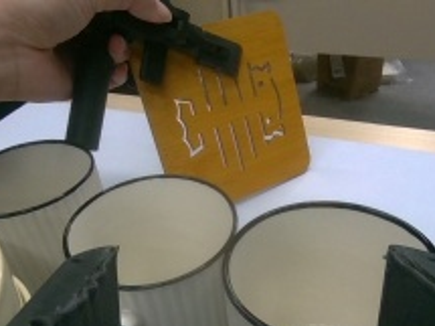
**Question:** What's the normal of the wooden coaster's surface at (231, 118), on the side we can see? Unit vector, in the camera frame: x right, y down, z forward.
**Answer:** [0.47, 0.03, -0.88]

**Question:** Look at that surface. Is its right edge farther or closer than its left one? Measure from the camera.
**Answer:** farther

